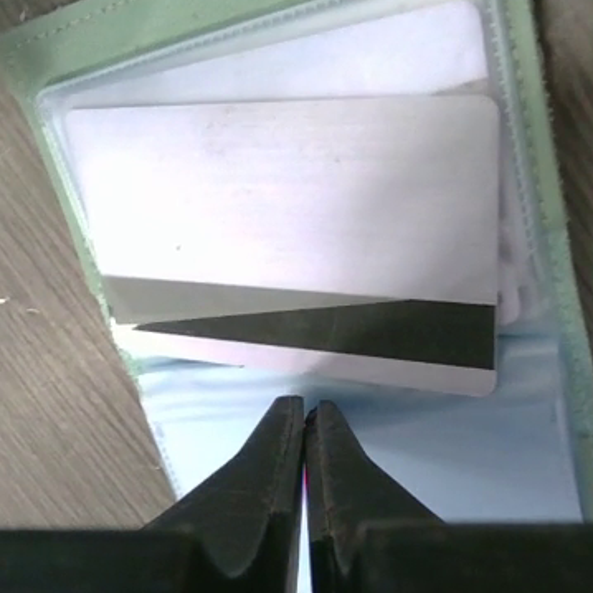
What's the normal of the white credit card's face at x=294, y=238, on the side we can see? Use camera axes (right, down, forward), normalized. x=-0.40, y=0.33, z=-0.86
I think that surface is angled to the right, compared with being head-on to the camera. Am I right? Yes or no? No
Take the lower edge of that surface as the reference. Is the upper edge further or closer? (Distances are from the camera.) Closer
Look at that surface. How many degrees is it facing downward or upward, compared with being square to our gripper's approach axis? Upward by 27°
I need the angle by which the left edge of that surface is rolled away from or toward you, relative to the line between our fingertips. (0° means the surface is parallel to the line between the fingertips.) Away from me by 22°
